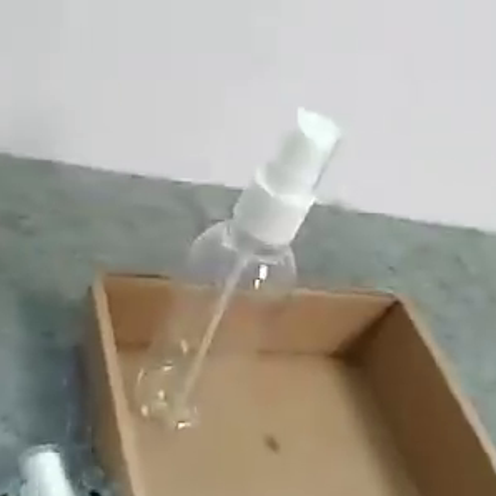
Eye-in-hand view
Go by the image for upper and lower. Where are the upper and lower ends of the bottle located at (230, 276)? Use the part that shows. (329, 119) and (142, 415)
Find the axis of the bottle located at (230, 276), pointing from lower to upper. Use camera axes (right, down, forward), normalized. x=0.43, y=-0.71, z=-0.56
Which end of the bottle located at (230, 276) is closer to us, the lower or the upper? Upper
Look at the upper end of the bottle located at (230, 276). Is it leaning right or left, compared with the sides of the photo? Right
